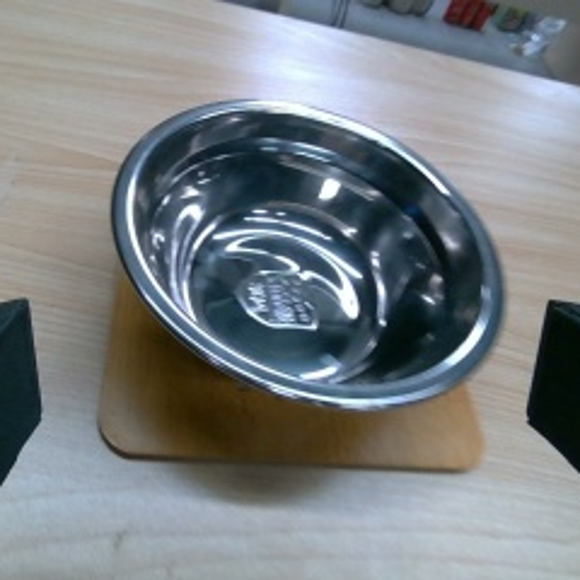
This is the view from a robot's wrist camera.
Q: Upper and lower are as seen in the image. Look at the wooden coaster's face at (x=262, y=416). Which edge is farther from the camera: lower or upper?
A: the upper edge
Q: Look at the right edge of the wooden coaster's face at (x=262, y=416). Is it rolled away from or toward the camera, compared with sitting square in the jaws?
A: away from the camera
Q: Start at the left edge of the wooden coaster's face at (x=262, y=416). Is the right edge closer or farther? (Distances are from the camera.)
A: farther
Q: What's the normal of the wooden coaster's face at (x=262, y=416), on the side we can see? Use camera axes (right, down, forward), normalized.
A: [0.28, -0.59, -0.76]
